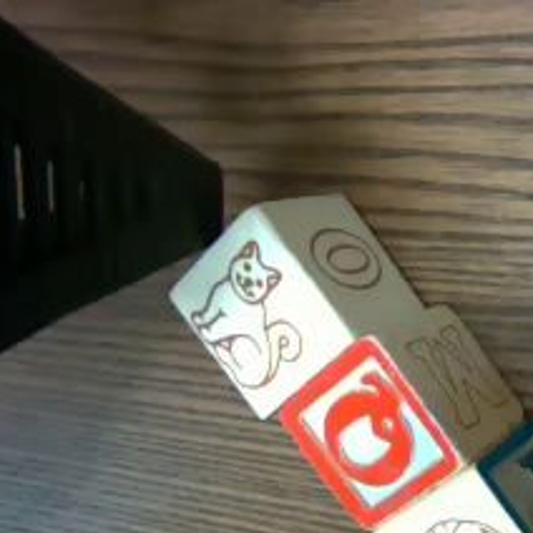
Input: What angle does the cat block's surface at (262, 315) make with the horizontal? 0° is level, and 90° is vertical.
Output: 1°
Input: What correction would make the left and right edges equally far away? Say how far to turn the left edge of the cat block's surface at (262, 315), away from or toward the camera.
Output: turn it toward the camera by 39°
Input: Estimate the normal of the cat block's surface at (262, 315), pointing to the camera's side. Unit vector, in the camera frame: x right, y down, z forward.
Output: (-0.61, 0.17, -0.78)
